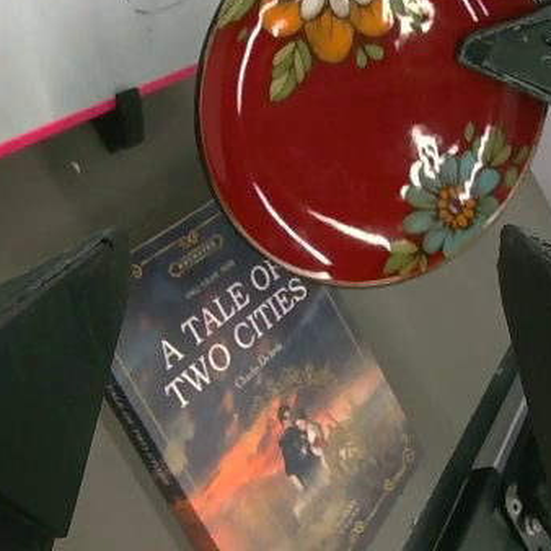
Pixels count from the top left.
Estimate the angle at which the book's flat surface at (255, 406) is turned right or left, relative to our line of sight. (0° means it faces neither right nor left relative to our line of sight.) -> 38° right.
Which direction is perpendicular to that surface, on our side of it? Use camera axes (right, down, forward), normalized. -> (0.63, -0.18, -0.75)
